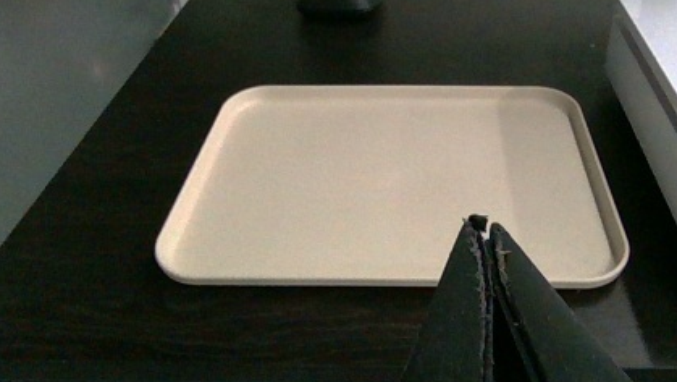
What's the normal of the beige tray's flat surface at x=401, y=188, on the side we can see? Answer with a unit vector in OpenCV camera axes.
(-0.09, -0.76, -0.65)
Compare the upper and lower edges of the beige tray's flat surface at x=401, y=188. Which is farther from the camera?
Upper
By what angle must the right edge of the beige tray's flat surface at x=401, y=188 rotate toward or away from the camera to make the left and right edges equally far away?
Turn it 3 degrees away from the camera
